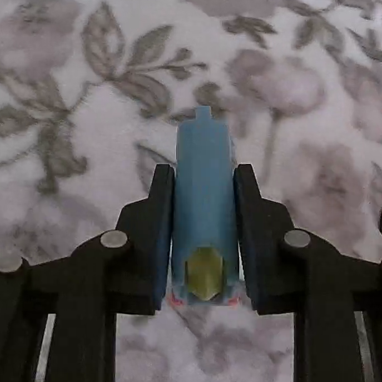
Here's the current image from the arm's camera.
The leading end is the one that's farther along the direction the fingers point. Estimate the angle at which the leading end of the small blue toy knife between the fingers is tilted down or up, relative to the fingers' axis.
30 degrees up
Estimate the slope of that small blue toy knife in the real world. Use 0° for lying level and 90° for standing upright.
22 degrees
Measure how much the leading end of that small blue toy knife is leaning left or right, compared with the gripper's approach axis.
1 degree right
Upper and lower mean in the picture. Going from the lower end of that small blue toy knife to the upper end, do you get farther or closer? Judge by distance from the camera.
farther
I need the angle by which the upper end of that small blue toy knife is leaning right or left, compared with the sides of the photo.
0 degrees
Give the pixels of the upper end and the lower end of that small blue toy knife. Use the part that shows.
(203, 106) and (202, 304)
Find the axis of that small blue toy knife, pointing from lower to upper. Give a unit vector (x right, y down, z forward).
x=0.03, y=-0.89, z=0.46
